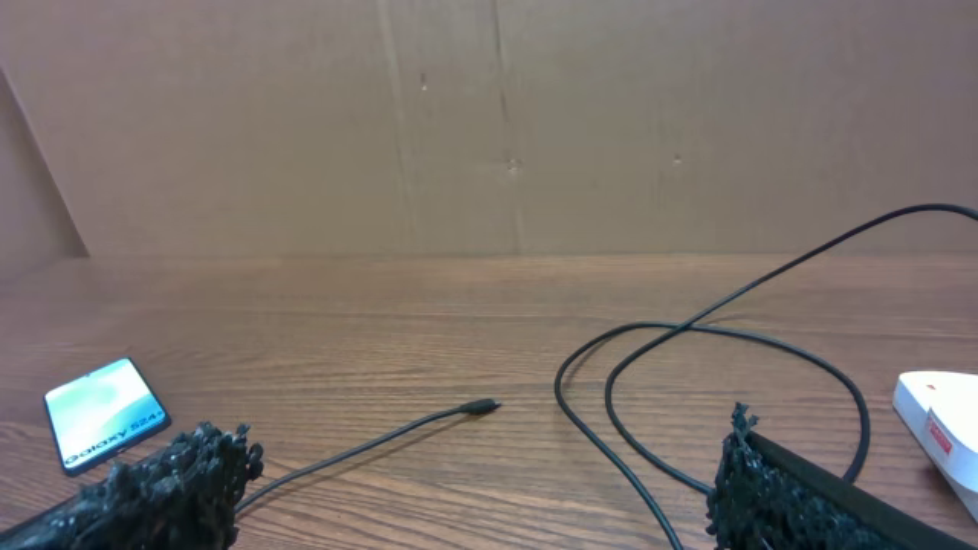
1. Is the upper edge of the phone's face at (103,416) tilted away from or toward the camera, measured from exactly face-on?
away from the camera
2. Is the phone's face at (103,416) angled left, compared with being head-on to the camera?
yep
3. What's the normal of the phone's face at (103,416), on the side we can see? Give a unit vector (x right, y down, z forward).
x=-0.13, y=-0.89, z=-0.44
